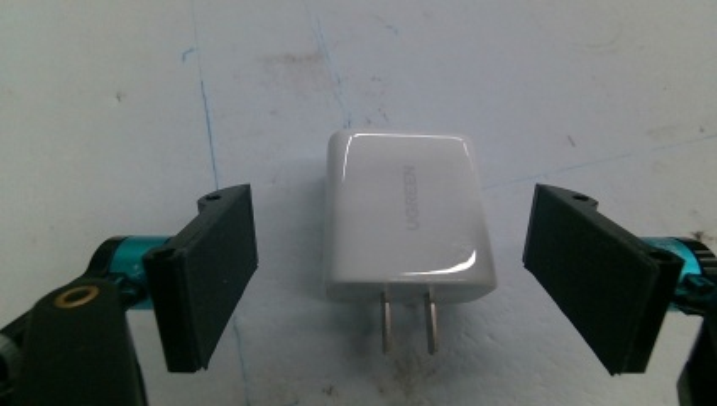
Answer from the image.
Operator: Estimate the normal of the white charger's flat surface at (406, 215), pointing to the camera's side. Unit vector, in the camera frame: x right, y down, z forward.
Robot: [0.07, -0.44, -0.89]
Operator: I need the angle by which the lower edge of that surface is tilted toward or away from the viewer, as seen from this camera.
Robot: toward by 25°
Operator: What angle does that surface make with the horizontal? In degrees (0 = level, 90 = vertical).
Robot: 1°
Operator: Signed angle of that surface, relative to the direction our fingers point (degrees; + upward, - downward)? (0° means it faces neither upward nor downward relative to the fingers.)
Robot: 44
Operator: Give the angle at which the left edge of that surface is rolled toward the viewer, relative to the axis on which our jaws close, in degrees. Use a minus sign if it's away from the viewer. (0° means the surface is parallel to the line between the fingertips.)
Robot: 4
